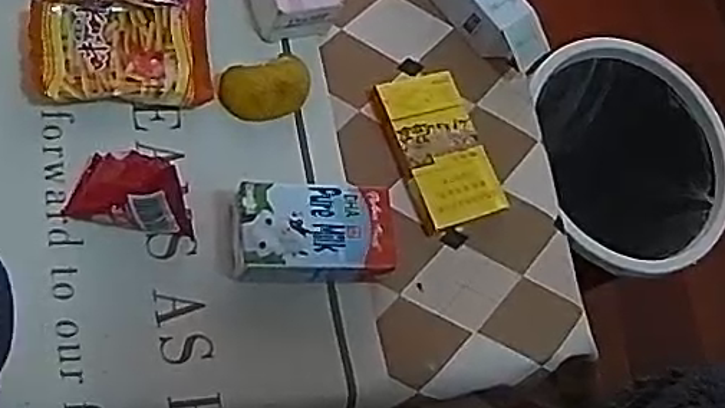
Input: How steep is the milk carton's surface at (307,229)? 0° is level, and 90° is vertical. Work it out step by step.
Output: Normal (right, down, forward): [0.34, -0.32, -0.89]
Up: [0.31, -0.35, -0.88]
Result: 2°
